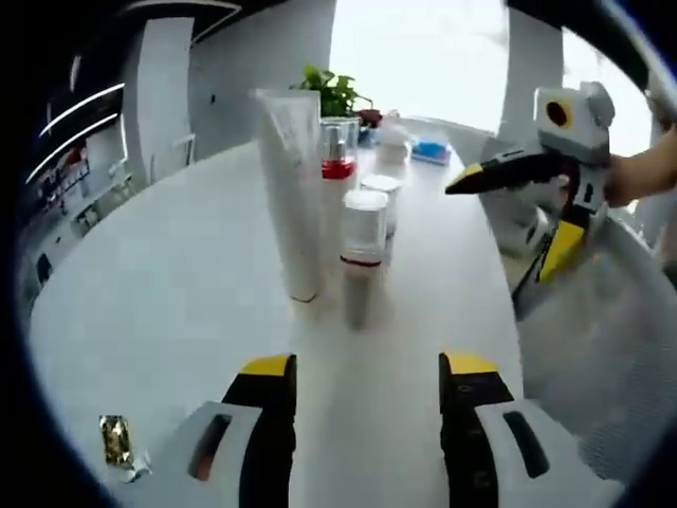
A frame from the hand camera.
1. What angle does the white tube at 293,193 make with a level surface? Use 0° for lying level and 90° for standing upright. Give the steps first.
Ends: upper 289,86; lower 307,301
Axis, lower to upper (right, down, forward): (-0.01, -0.81, -0.59)
Up: (-0.01, -0.79, -0.61)
Result: 88°
